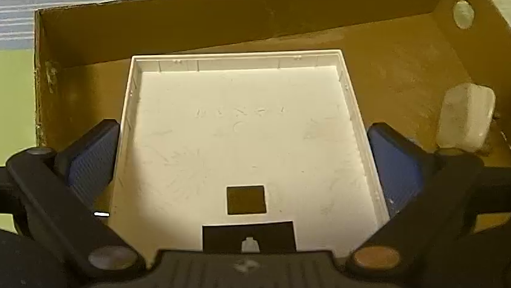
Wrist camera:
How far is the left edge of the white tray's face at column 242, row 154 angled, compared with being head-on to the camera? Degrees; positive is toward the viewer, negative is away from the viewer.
-4
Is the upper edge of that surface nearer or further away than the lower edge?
further away
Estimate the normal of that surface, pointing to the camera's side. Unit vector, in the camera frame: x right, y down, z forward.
x=-0.04, y=-0.58, z=-0.81
